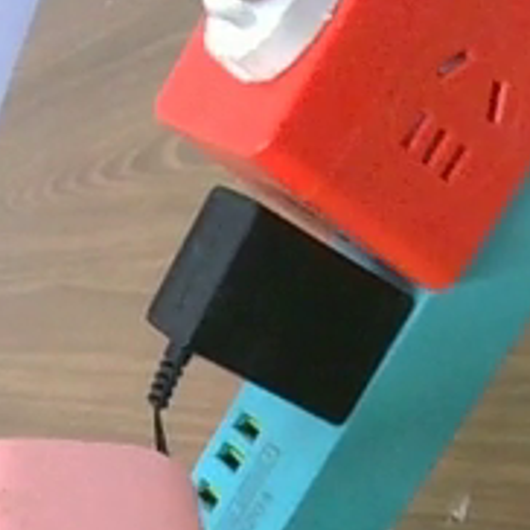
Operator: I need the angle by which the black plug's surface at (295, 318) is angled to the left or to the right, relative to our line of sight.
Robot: To the right by 28 degrees
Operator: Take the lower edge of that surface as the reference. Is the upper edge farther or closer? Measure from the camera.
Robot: Closer
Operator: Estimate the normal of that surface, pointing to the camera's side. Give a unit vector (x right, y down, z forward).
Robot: x=0.43, y=0.22, z=-0.87
